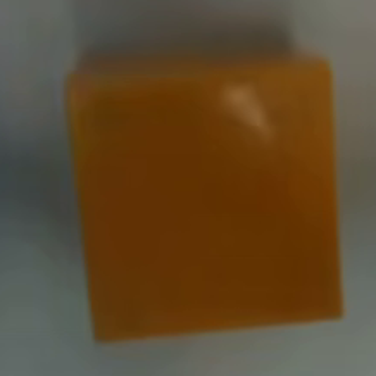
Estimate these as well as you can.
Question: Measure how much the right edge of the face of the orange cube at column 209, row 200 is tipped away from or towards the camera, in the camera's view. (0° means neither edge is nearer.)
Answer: 4 deg away

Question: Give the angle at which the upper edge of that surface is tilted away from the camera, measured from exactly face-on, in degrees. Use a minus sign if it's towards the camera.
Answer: -11

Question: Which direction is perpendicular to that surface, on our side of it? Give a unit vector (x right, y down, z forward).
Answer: x=0.04, y=0.17, z=-0.98

